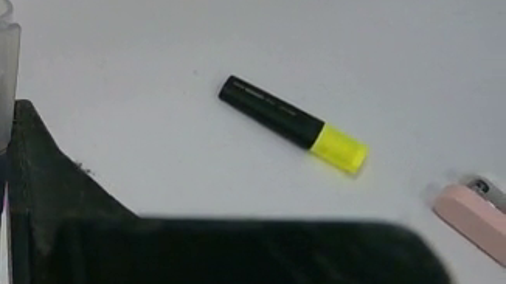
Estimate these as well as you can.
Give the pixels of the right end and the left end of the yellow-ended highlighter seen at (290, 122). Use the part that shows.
(363, 162) and (223, 85)
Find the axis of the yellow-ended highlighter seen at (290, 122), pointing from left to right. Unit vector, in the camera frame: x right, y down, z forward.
x=0.86, y=0.51, z=0.03
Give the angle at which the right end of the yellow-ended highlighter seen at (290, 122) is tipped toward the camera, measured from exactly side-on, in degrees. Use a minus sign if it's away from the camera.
-4
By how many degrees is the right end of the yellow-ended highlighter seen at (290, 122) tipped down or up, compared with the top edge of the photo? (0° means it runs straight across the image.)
29 degrees down
